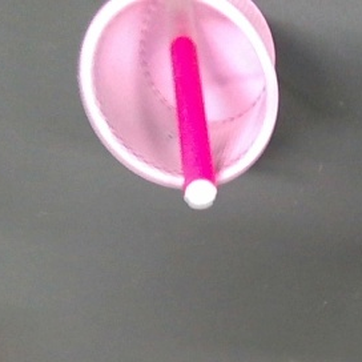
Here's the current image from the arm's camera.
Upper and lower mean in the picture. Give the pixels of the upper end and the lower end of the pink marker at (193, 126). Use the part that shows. (182, 35) and (202, 208)
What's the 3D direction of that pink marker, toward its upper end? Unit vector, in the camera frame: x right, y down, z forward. [-0.06, -0.81, 0.58]
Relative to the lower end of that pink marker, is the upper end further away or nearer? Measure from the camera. further away
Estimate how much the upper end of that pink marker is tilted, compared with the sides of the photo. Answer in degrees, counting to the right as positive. -7
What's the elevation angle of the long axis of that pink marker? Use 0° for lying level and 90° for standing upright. 54 degrees
